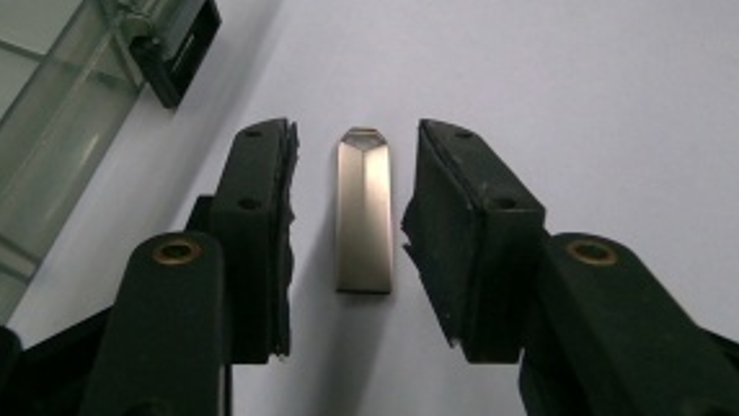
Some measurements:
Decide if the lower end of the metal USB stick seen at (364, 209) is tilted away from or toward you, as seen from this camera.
Toward.
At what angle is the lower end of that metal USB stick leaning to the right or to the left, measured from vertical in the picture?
1° left.
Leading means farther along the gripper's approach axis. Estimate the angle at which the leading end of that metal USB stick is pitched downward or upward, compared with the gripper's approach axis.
46° up.
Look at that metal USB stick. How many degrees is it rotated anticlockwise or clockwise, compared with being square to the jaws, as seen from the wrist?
4° clockwise.
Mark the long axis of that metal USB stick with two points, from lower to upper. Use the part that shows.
(363, 293) and (365, 127)
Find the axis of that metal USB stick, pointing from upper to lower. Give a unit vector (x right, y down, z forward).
[-0.01, 0.92, -0.38]
